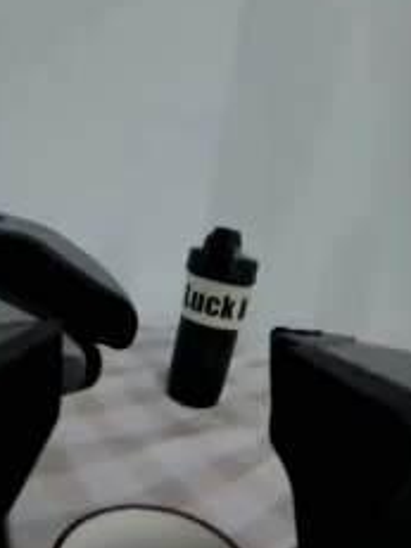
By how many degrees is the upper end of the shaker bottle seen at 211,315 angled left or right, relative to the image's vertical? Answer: 13° right
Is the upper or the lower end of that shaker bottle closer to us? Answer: upper
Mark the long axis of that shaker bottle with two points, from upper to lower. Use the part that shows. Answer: 230,228 and 188,406
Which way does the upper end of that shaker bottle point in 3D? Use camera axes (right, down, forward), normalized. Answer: [0.21, -0.95, -0.22]
